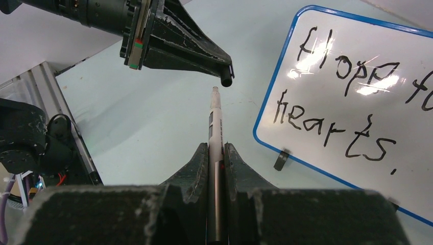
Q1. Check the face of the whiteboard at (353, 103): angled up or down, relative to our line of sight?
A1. down

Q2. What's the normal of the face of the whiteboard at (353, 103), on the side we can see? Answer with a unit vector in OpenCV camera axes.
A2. (-0.47, 0.28, -0.84)

